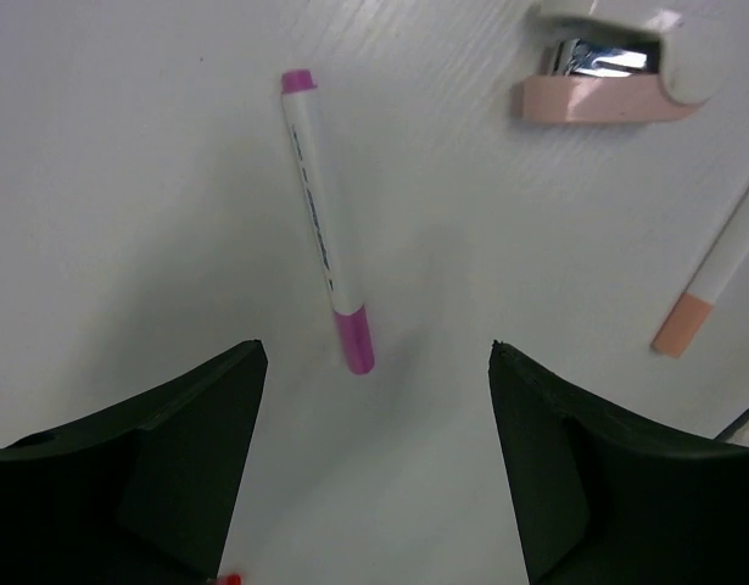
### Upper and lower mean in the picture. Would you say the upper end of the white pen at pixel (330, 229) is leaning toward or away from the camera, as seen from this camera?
toward

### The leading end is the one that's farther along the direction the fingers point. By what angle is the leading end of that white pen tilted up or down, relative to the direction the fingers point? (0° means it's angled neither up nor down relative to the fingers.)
64° up

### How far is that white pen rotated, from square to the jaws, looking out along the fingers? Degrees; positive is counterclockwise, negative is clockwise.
11

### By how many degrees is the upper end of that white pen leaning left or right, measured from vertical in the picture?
13° left

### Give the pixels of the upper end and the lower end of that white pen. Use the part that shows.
(292, 70) and (364, 373)

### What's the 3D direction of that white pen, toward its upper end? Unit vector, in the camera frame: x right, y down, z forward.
x=-0.19, y=-0.90, z=-0.40

